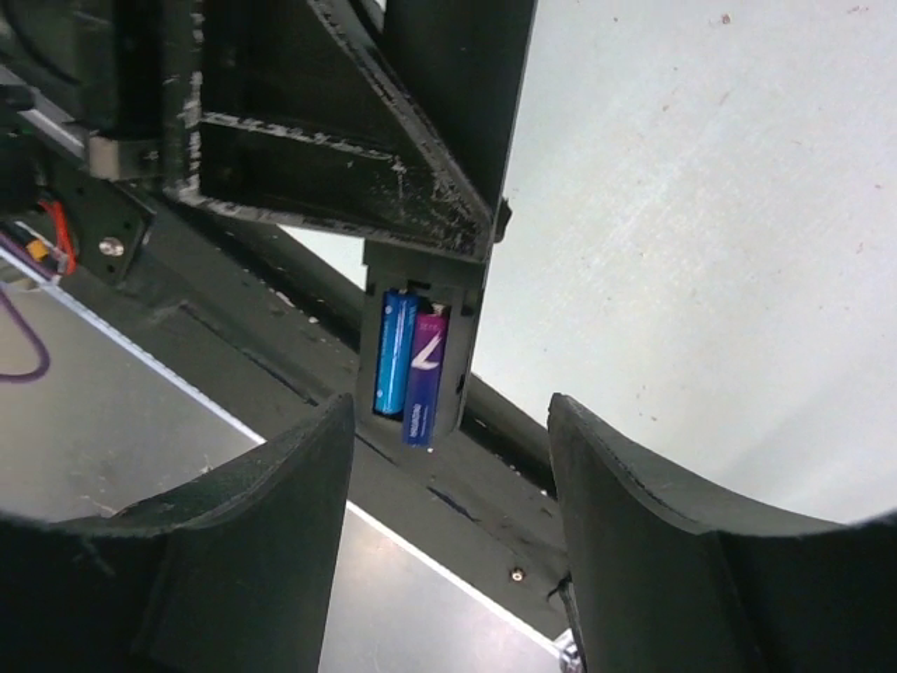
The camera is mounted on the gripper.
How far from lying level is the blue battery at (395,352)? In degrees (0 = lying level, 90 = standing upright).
7°

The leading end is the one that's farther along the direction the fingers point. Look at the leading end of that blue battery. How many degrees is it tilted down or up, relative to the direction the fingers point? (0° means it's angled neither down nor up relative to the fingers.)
57° up

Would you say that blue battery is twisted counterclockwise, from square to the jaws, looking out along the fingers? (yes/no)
no

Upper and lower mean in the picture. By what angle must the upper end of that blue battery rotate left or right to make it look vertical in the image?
turn it 7° left

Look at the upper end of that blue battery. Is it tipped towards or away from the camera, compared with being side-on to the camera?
towards

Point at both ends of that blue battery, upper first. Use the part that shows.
(402,291) and (387,414)

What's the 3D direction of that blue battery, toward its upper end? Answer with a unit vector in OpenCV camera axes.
x=0.14, y=-0.94, z=-0.30

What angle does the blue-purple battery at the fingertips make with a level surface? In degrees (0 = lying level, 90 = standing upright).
12°

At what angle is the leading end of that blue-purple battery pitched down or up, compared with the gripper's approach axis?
52° up

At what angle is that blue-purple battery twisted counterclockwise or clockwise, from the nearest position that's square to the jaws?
11° clockwise

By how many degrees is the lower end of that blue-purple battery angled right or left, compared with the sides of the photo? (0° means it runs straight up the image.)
8° left

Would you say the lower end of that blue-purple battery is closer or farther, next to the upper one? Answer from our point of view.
farther

